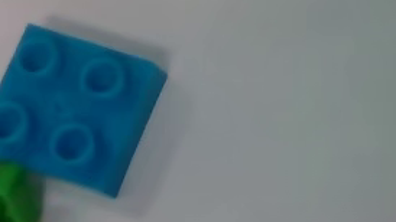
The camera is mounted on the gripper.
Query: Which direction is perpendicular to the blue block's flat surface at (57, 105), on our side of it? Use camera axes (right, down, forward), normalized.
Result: (-0.19, -0.31, -0.93)
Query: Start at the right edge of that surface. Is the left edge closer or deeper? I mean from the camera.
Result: Deeper.
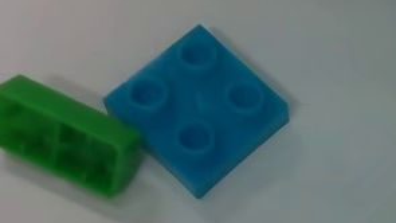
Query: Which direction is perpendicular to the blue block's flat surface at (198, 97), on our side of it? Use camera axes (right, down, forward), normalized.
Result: (-0.03, -0.42, -0.91)
